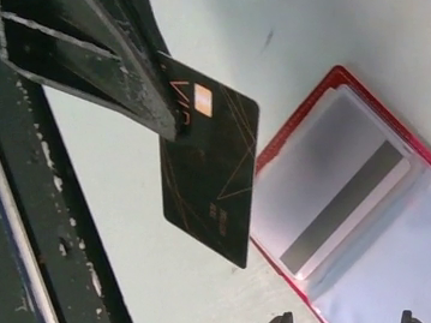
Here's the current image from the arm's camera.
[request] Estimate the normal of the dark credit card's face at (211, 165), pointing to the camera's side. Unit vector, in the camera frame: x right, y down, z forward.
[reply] x=-0.67, y=0.33, z=-0.66
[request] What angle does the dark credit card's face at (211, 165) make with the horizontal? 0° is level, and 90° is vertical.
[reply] 29°.
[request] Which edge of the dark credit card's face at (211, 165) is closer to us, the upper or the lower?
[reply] Upper.
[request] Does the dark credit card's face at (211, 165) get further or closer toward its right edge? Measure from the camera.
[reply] Closer.
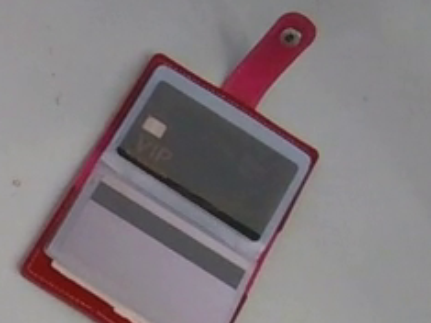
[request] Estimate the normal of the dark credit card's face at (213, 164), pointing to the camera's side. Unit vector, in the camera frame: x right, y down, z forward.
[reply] x=0.51, y=-0.44, z=-0.74
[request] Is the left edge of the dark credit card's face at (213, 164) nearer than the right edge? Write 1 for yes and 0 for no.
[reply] 1
